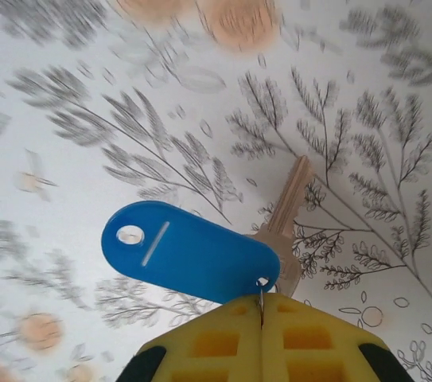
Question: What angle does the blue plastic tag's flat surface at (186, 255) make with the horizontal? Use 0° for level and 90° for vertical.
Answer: 20 degrees

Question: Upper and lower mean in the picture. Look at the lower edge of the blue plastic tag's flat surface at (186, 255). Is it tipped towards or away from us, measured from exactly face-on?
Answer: Away

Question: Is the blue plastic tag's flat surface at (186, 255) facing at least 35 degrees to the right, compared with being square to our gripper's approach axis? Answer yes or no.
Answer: No

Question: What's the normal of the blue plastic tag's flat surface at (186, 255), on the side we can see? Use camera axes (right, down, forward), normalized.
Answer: [0.12, 0.26, -0.96]

